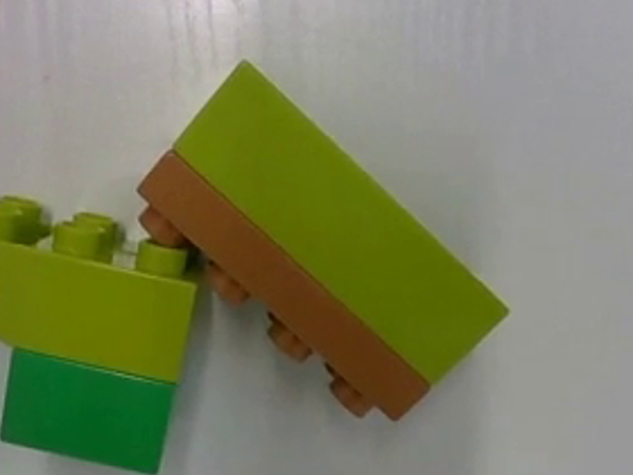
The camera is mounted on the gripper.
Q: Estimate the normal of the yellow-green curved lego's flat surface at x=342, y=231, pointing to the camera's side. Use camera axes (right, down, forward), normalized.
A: x=0.05, y=0.12, z=-0.99
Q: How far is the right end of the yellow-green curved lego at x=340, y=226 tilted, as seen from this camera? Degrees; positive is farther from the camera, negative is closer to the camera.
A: 7
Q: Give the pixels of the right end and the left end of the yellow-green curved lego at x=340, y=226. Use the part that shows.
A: x=469, y=350 and x=209, y=100
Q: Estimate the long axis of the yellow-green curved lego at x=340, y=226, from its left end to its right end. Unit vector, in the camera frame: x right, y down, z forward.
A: x=0.72, y=0.68, z=0.12
